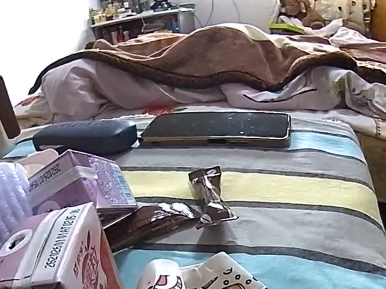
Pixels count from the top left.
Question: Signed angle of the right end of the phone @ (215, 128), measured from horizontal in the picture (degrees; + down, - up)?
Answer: 0

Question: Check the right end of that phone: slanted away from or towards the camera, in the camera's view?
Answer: Towards the camera

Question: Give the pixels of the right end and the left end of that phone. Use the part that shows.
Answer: (291, 130) and (139, 131)

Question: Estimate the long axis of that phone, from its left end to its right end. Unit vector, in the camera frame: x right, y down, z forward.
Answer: (0.96, -0.01, -0.28)

